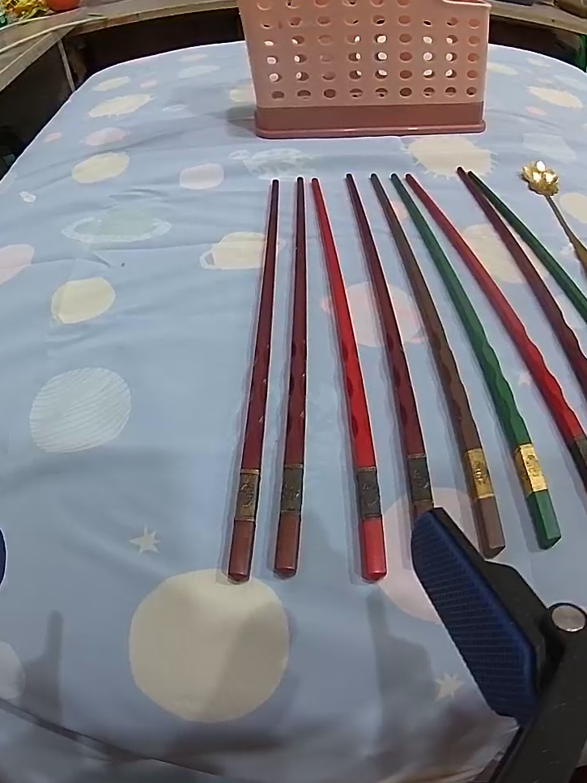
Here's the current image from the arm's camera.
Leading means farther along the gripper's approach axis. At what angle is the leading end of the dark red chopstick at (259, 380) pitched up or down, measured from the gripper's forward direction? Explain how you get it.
Ends: upper (274, 180); lower (237, 581)
Axis, lower to upper (right, down, forward): (0.03, -0.81, 0.58)
Fingers: (-0.18, -0.31, 0.93)
Result: 37 degrees up.
